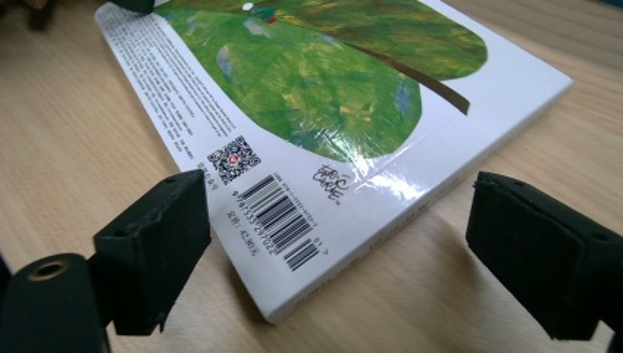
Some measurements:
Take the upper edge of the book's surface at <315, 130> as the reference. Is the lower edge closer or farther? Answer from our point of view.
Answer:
closer
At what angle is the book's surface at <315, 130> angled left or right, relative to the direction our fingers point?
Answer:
9 degrees left
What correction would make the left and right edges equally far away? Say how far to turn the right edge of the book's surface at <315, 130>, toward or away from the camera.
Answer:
turn it 7 degrees away from the camera
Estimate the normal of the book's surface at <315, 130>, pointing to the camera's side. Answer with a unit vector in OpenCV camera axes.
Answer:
[-0.11, -0.44, -0.89]
